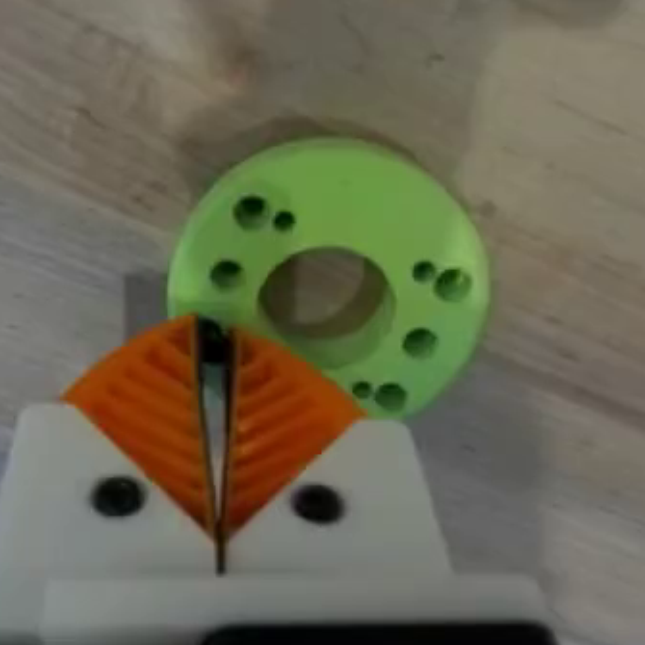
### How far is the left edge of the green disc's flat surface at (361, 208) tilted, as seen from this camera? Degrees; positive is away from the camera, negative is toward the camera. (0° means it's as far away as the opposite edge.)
-7

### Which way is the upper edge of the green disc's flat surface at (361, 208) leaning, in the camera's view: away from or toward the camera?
Toward the camera.

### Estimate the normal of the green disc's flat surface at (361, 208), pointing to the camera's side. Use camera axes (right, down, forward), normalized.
[0.07, 0.42, -0.91]

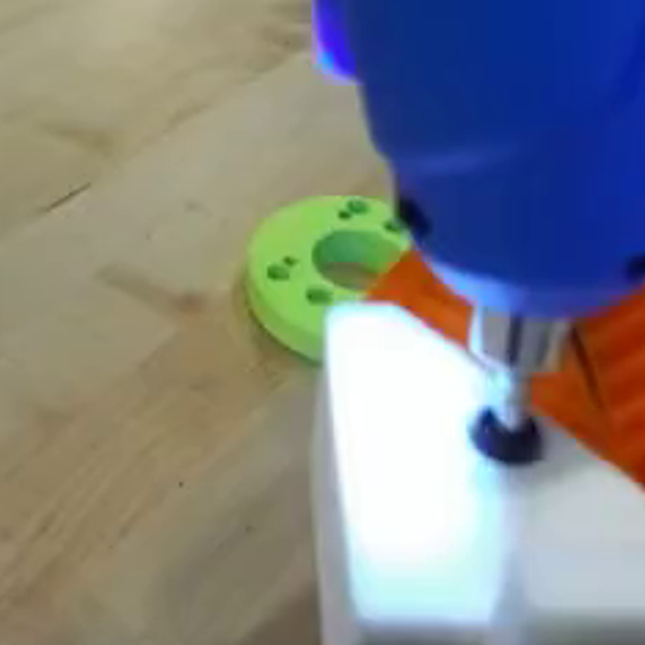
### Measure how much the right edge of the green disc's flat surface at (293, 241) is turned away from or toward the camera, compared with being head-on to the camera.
8 degrees away from the camera.

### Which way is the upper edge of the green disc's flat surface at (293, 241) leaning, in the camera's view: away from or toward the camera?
Away from the camera.

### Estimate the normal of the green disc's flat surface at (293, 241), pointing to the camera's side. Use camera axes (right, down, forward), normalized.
[0.12, -0.69, -0.71]

